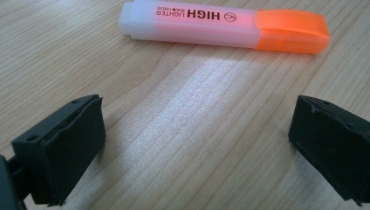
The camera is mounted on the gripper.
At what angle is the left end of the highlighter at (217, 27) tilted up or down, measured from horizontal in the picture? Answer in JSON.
{"direction": "up", "degrees": 4}
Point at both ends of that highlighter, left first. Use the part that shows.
(119, 20) and (330, 35)
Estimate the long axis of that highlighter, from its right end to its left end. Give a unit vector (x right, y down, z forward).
(-1.00, -0.07, 0.00)
